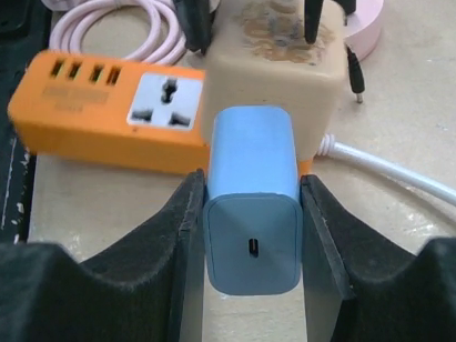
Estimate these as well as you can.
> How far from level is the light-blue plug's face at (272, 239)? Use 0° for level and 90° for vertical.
71°
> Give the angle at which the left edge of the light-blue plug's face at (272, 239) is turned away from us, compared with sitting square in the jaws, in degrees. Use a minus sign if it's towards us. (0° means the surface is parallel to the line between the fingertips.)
0
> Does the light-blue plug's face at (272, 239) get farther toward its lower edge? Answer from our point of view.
yes
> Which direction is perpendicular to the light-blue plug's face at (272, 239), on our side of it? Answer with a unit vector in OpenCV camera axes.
(-0.06, 0.62, -0.78)
